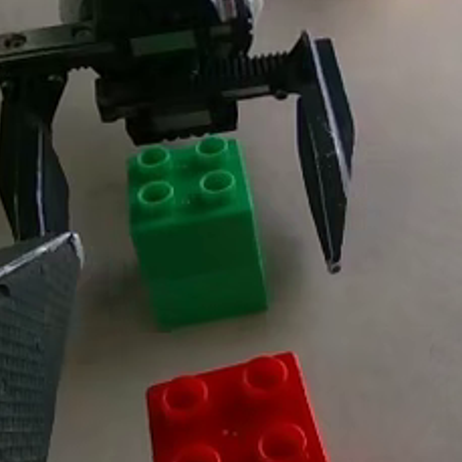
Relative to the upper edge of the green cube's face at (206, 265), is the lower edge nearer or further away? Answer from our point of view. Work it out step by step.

Normal (right, down, forward): (0.09, 0.60, -0.79)
Result: further away

